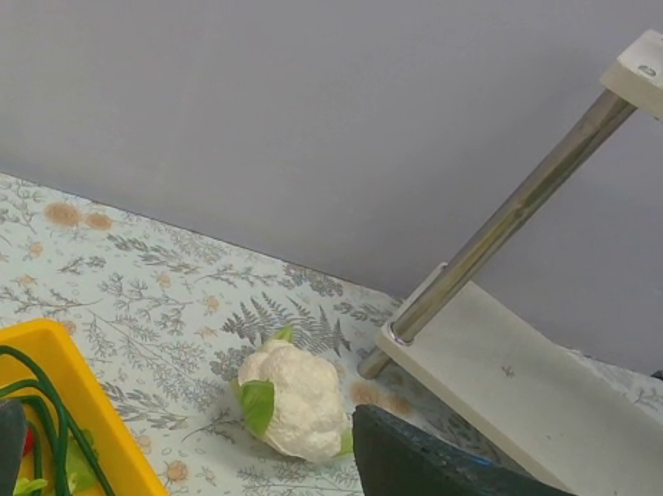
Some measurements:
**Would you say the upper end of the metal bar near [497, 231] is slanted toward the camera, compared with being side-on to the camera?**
yep

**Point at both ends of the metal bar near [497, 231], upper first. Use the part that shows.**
[623, 99] and [396, 336]

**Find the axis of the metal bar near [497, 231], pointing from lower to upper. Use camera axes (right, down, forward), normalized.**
x=0.47, y=-0.70, z=-0.54

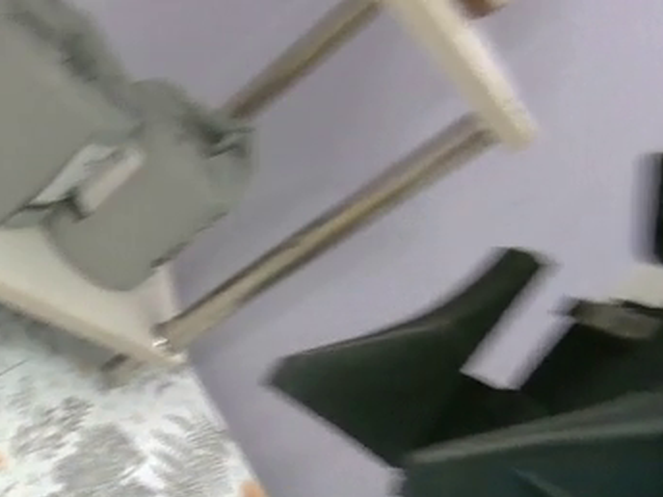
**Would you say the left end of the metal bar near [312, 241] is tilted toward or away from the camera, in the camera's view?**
away

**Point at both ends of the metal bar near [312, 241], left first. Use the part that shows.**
[164, 340] and [485, 124]

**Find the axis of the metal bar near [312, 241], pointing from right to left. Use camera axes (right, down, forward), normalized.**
x=-0.80, y=0.51, z=0.32

